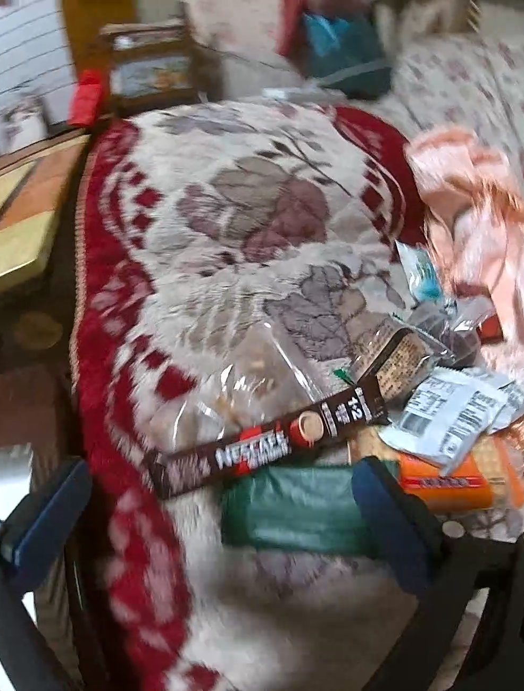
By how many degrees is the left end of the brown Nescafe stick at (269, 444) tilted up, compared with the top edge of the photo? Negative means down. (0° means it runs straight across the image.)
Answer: -20
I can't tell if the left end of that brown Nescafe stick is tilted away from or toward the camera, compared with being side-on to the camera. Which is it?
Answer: toward
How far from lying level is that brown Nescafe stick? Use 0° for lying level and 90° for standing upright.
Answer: 4 degrees
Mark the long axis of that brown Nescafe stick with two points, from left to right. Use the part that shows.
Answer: (151, 483) and (384, 396)
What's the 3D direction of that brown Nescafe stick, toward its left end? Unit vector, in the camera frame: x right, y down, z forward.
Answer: (-0.91, 0.27, -0.32)
